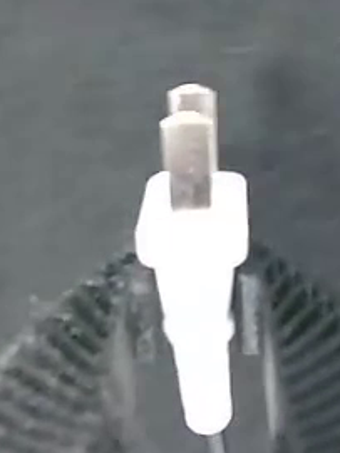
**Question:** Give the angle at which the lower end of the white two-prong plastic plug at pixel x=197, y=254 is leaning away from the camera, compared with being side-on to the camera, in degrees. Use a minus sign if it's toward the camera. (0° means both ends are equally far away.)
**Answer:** 24

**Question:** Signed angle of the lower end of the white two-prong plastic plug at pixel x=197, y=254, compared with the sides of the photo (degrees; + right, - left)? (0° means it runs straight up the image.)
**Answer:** 3

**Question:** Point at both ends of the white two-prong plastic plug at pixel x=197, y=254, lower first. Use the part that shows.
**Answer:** x=205, y=435 and x=190, y=84

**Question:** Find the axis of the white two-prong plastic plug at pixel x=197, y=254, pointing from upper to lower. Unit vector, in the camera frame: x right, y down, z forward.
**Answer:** [0.06, 0.93, 0.36]

